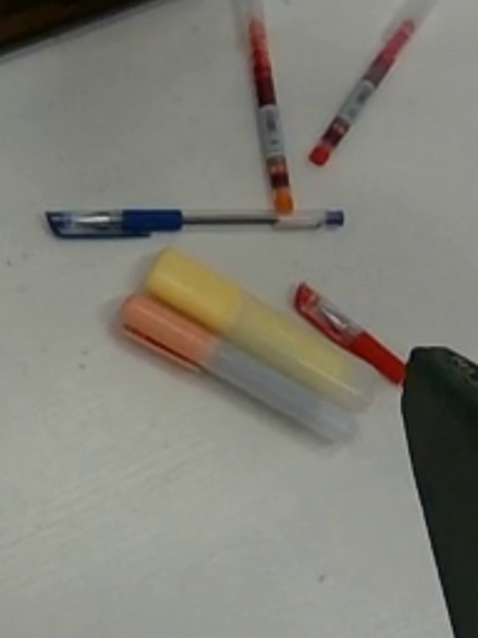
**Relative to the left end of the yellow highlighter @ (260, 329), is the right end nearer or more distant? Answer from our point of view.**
More distant.

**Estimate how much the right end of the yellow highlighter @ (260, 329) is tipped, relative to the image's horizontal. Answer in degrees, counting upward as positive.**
-31

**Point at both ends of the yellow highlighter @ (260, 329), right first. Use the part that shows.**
(370, 396) and (153, 264)

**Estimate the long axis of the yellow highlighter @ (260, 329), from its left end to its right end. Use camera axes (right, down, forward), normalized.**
x=0.85, y=0.51, z=0.15

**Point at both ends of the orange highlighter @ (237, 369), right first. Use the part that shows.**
(355, 433) and (123, 307)

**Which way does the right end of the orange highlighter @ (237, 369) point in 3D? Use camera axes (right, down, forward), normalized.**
x=0.87, y=0.47, z=0.14

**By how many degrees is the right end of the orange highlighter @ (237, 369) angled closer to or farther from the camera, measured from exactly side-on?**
9 degrees farther.

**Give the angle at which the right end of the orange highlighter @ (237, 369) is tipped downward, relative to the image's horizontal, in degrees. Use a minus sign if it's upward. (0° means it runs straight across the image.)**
28

